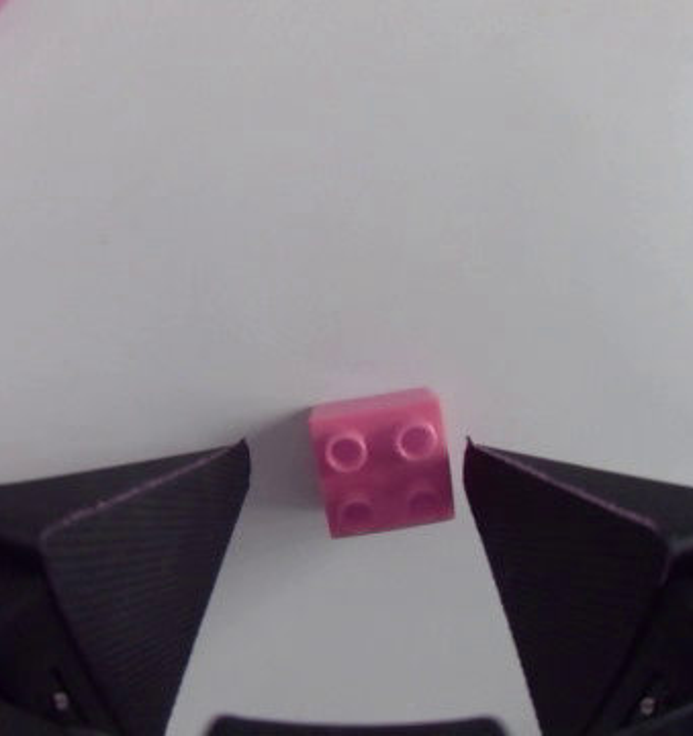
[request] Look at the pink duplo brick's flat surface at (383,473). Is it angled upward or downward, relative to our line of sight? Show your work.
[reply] Normal (right, down, forward): [0.00, 0.10, -1.00]
Result: downward
